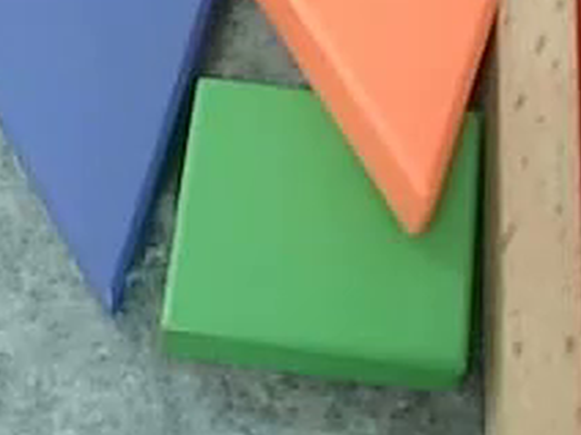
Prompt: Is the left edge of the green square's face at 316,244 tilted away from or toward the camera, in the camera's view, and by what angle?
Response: 9° toward

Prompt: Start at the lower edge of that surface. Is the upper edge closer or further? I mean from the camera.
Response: Further

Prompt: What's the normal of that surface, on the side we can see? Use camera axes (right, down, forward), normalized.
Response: x=0.13, y=-0.42, z=-0.90

